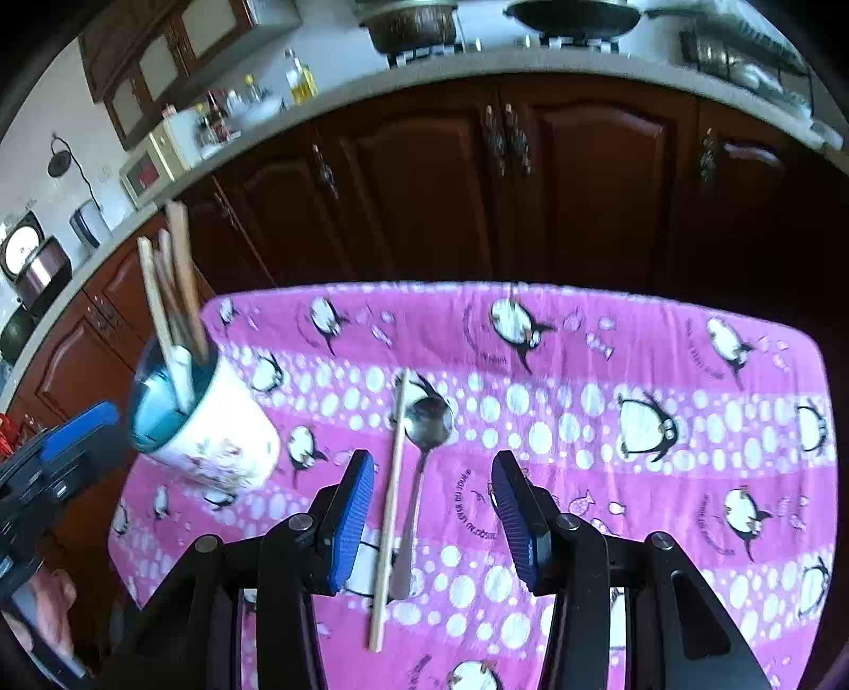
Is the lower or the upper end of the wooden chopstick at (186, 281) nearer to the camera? The upper end
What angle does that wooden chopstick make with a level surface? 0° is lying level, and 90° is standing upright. 64 degrees
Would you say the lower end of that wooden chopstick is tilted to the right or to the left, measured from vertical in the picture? To the right
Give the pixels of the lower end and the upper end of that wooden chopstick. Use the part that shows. (205, 362) and (177, 199)
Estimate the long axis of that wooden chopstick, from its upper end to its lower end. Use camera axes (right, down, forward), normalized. [-0.04, 0.90, 0.44]
